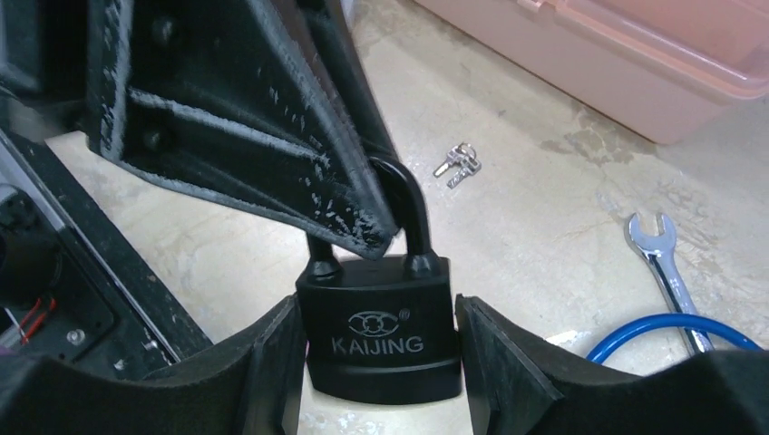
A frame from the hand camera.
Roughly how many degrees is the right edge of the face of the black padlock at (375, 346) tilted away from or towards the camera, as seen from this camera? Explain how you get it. Normal (right, down, forward): (0.00, 0.26, -0.97)
Result: towards by 1°
